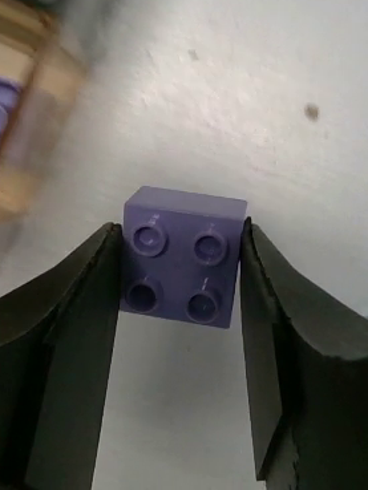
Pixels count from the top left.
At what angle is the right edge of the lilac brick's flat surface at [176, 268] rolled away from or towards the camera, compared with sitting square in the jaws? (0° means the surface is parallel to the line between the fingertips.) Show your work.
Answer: Normal (right, down, forward): x=-0.09, y=0.36, z=-0.93
Line between the fingertips: x=1.00, y=0.01, z=-0.04
Result: Towards by 3 degrees
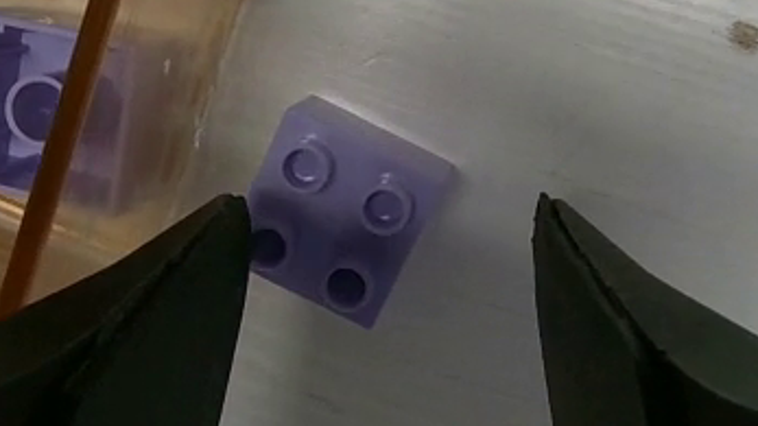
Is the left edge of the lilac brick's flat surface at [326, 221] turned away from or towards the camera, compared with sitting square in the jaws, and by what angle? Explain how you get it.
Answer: Normal (right, down, forward): x=-0.11, y=0.24, z=-0.97
Line between the fingertips: x=1.00, y=0.01, z=-0.05
Result: Away by 3 degrees
